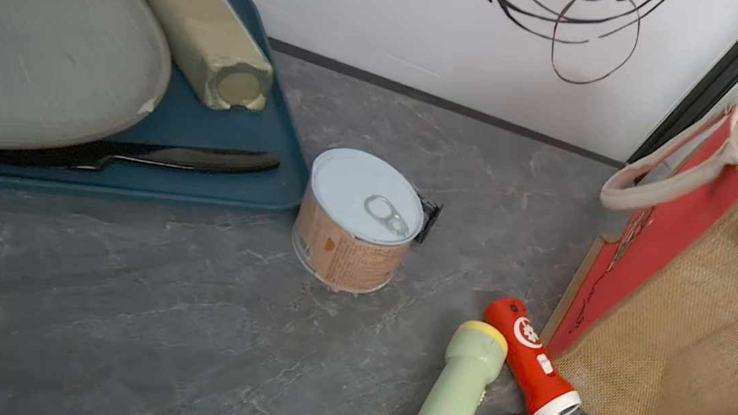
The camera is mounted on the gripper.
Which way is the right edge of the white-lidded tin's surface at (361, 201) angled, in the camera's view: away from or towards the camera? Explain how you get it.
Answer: Normal (right, down, forward): [0.34, -0.59, -0.73]
Result: away
